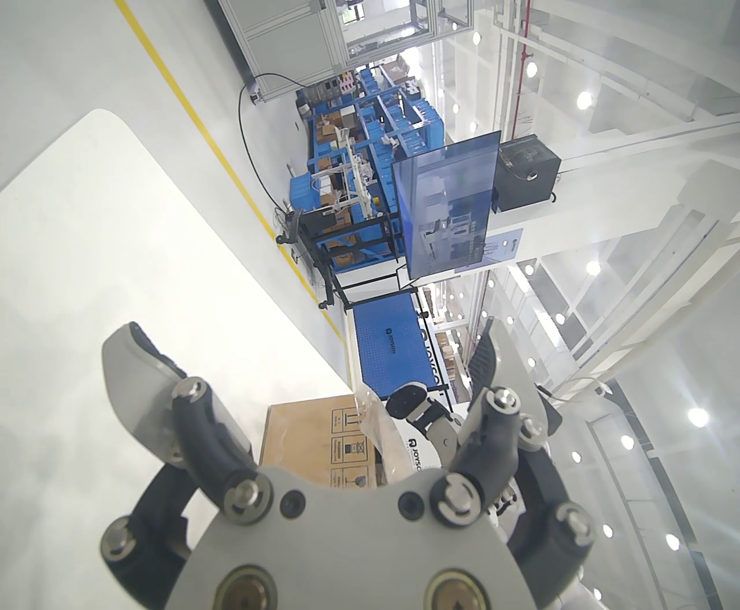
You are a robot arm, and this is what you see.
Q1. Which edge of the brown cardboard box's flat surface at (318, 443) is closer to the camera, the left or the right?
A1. Right.

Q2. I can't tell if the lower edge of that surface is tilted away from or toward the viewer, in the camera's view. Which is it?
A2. Toward.

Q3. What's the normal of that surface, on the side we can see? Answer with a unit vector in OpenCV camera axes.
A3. [-0.19, -0.56, -0.80]

